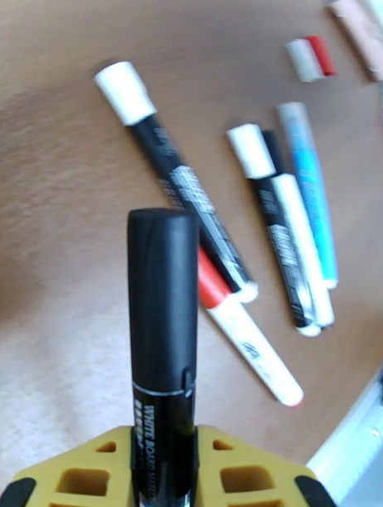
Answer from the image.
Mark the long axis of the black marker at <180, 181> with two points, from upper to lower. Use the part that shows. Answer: <107, 67> and <250, 301>
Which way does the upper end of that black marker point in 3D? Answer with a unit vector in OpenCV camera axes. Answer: x=-0.50, y=-0.82, z=-0.29
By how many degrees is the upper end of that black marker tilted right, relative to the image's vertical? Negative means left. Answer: -31
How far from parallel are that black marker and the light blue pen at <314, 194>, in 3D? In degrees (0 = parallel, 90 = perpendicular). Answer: 23 degrees
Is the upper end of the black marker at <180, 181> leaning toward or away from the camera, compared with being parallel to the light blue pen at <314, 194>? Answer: Toward
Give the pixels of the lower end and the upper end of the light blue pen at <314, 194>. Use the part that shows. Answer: <330, 288> and <289, 102>
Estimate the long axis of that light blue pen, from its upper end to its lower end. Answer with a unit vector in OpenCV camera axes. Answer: x=0.21, y=0.97, z=0.07
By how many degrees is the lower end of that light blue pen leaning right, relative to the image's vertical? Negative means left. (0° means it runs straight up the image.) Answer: 13
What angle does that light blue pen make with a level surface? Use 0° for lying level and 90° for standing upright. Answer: 3 degrees
